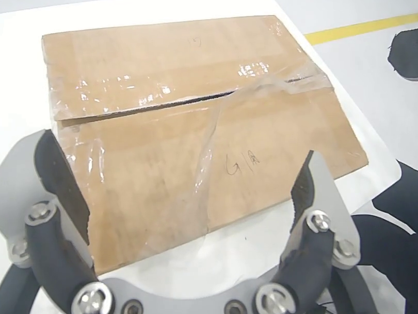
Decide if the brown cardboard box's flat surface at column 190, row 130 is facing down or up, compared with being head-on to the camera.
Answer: Up.
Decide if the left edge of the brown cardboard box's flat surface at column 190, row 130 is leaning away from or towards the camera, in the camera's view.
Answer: Towards.
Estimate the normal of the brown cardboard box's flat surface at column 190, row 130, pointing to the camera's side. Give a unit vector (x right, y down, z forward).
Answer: x=0.31, y=-0.33, z=-0.89
